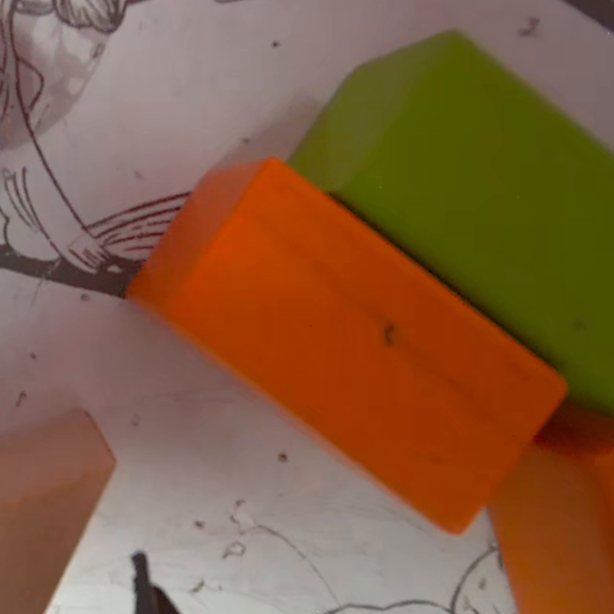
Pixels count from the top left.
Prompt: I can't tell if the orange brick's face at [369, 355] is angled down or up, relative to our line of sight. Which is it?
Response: Down.

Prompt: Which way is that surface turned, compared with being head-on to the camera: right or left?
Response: Right.

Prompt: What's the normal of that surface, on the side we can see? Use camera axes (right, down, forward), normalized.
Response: [0.47, 0.12, -0.88]

